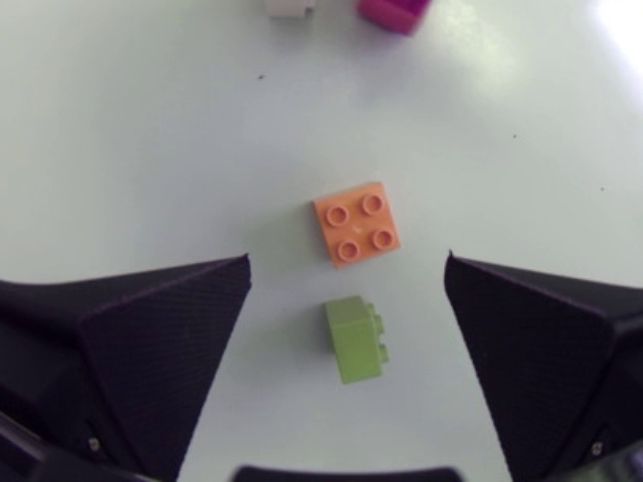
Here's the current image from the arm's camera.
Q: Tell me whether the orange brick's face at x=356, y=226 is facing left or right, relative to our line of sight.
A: right
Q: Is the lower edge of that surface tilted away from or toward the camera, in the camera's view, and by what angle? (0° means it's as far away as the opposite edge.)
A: away by 3°
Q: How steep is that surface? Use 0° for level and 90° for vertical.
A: 5°
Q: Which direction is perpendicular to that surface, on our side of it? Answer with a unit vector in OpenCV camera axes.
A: x=0.08, y=0.09, z=-0.99
